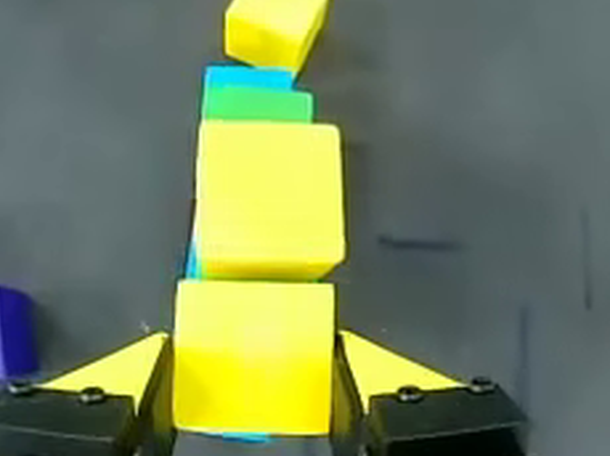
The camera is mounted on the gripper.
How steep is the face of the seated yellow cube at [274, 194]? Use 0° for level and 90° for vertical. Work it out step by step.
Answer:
Normal (right, down, forward): [0.12, -0.21, -0.97]
Up: [0.12, -0.20, -0.97]
Result: 0°
